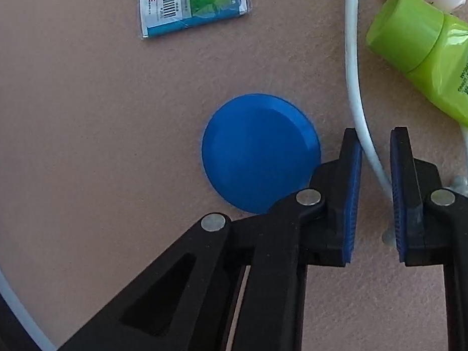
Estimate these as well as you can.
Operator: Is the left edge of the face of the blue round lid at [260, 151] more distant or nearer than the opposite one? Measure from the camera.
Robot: more distant
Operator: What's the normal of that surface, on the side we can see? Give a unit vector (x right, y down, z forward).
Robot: [-0.25, 0.18, -0.95]
